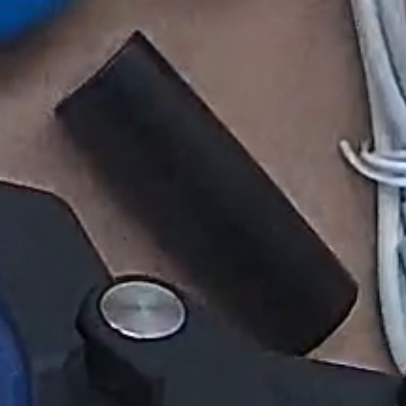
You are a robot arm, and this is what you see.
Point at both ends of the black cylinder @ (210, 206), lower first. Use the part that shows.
(327, 341) and (90, 72)
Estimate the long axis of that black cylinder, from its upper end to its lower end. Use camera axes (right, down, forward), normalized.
(0.66, 0.73, 0.18)
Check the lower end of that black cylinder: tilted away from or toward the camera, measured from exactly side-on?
Away.
